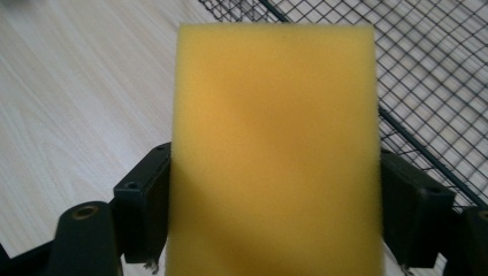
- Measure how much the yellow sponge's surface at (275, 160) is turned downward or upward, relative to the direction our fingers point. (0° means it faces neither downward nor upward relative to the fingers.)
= 22 degrees up
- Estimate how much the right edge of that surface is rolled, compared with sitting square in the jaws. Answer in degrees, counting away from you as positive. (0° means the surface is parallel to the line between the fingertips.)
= -1
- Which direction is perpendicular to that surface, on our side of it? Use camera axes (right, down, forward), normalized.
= x=0.00, y=-0.09, z=-1.00
